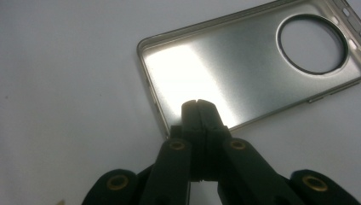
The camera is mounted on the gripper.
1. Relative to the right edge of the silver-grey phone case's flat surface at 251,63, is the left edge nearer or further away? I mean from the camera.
Nearer.
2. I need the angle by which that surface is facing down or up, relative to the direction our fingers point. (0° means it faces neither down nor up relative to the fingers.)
Up by 34°.
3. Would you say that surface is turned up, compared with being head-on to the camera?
Yep.
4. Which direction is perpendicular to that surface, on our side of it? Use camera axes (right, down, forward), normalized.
[0.08, -0.28, -0.96]
